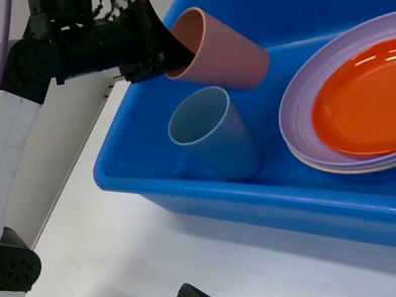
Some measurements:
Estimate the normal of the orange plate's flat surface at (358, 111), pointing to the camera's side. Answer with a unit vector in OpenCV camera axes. (-0.51, -0.54, -0.67)
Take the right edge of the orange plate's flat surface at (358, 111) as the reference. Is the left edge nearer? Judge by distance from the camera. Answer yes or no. no
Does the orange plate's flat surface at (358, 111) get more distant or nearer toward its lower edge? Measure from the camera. nearer
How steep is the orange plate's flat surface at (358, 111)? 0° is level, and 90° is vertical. 1°
